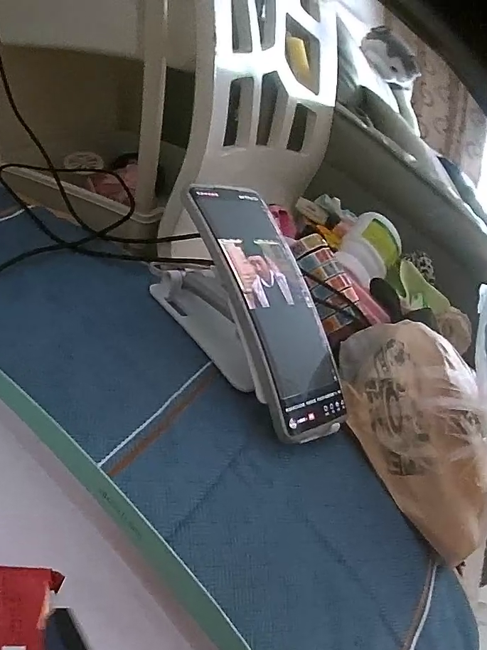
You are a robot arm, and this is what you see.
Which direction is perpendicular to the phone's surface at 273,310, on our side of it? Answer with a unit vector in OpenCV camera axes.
(0.63, -0.34, -0.70)
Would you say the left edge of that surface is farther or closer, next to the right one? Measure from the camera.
Closer
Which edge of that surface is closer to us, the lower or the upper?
Lower
